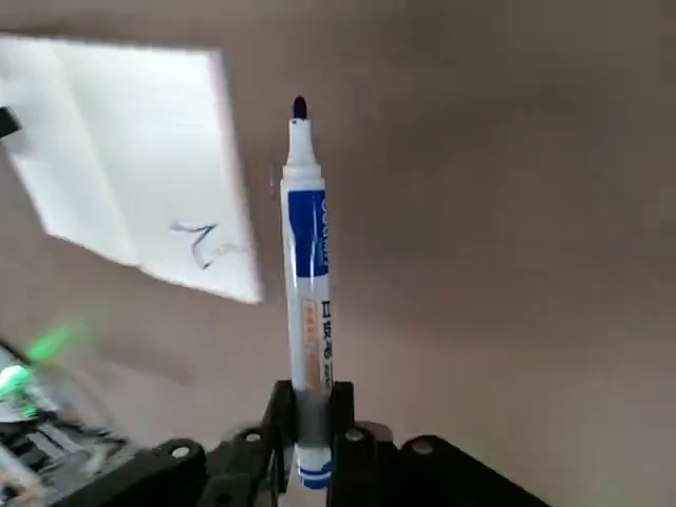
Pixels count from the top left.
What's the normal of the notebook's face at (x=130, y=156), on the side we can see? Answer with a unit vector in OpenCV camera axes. [-0.42, 0.54, -0.73]
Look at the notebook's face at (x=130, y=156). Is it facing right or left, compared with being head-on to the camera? Left.
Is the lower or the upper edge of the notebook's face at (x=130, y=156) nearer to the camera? The upper edge.
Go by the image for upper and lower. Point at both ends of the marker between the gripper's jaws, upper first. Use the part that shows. (x=300, y=96) and (x=315, y=489)
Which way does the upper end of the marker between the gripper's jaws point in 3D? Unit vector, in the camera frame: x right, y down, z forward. [-0.02, -0.98, -0.17]
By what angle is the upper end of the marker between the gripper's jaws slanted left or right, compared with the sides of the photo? 2 degrees left.
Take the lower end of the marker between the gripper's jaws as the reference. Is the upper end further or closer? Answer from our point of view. Closer.
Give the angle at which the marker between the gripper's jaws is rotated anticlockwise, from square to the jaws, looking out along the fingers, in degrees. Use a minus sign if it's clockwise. 1
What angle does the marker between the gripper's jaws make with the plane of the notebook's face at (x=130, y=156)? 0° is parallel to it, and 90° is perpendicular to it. 24 degrees.
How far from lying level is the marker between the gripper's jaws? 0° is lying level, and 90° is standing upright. 24 degrees.
